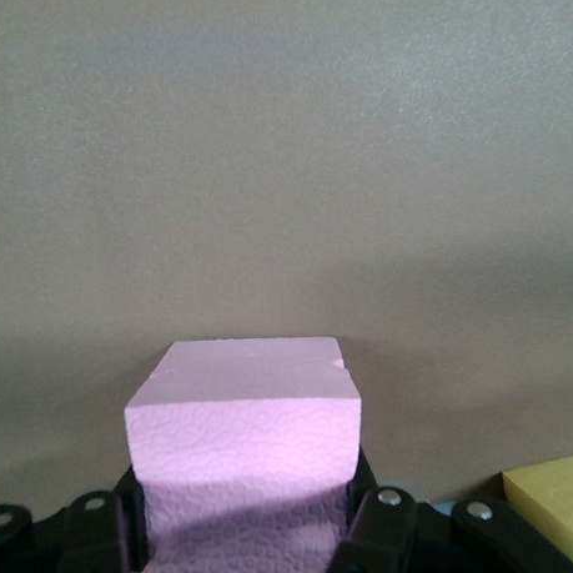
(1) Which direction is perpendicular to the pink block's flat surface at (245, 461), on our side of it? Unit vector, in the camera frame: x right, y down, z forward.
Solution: (0.03, 0.20, -0.98)
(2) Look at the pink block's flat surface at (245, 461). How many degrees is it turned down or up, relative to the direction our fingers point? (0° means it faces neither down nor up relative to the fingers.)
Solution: down by 3°
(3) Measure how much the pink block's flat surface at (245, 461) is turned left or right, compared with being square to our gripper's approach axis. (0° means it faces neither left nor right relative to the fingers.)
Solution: right by 1°
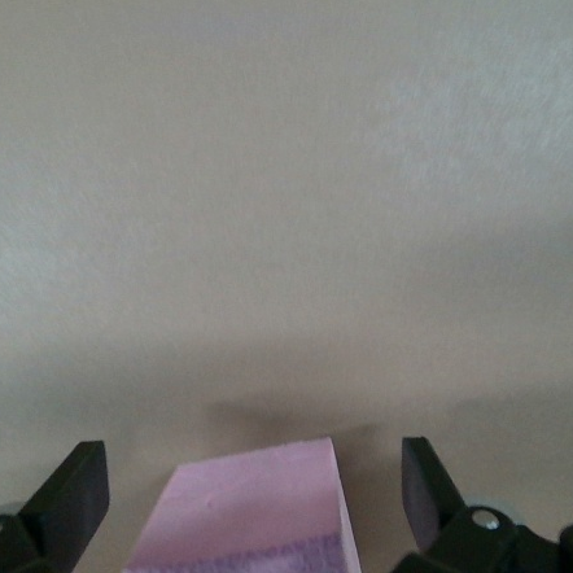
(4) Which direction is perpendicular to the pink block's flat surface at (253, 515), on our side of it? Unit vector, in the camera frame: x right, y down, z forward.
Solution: (-0.16, -0.98, -0.08)
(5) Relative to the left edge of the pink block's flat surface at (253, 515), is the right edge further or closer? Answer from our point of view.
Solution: closer
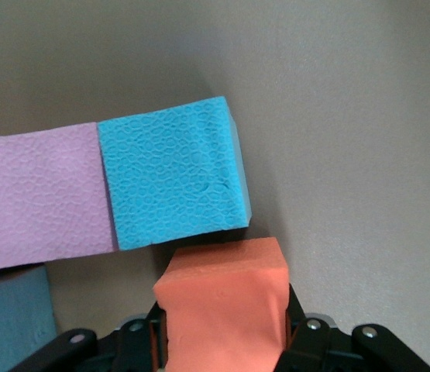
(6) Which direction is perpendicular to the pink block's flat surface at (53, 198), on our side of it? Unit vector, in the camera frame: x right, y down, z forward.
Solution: (-0.12, -0.02, -0.99)
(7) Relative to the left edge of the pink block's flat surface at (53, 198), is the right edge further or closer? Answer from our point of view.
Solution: closer
